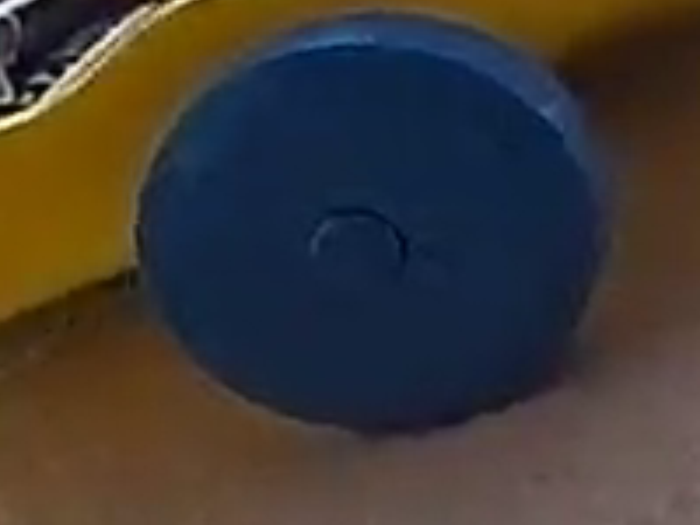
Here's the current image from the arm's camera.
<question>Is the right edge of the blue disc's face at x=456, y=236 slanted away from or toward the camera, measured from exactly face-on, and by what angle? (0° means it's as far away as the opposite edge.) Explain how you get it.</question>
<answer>Normal (right, down, forward): [-0.20, 0.38, -0.90]
Result: 11° toward</answer>
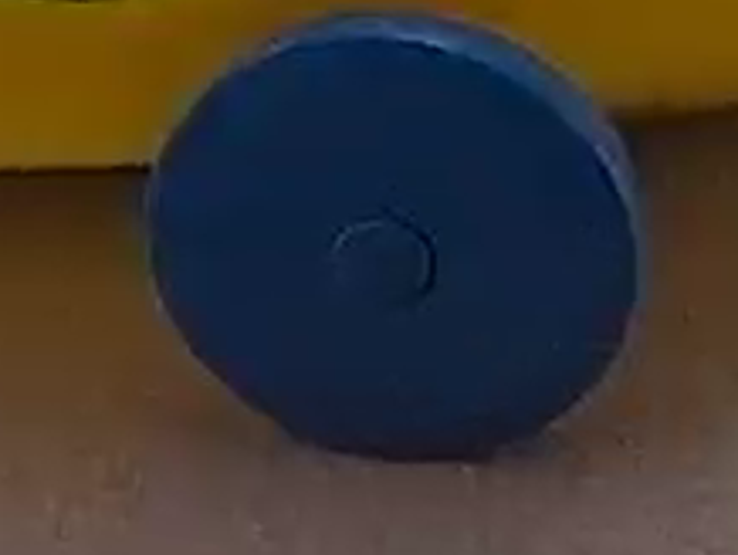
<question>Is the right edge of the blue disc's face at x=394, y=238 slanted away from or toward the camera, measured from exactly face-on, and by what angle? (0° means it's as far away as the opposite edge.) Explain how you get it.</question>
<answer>Normal (right, down, forward): [-0.16, 0.35, -0.92]
Result: 9° toward</answer>
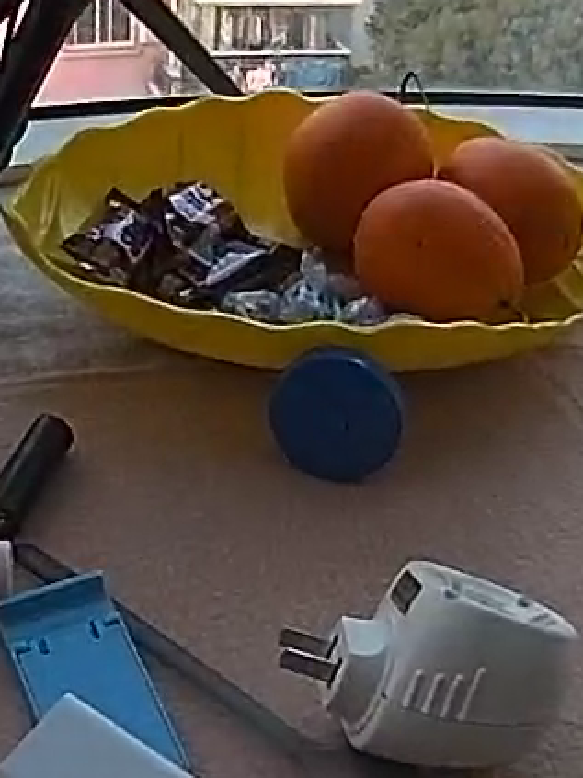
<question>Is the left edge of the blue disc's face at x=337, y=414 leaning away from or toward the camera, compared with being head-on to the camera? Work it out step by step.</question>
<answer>Normal (right, down, forward): [-0.19, 0.39, -0.90]
Result: away</answer>
